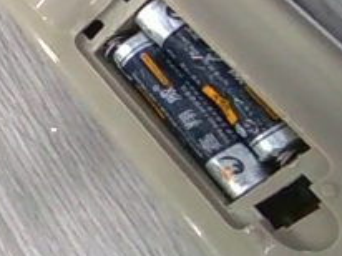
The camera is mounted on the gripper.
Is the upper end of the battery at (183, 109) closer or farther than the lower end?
farther
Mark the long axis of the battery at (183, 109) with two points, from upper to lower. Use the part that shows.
(120, 37) and (252, 188)
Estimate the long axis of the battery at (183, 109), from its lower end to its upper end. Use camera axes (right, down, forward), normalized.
(-0.59, -0.79, 0.18)
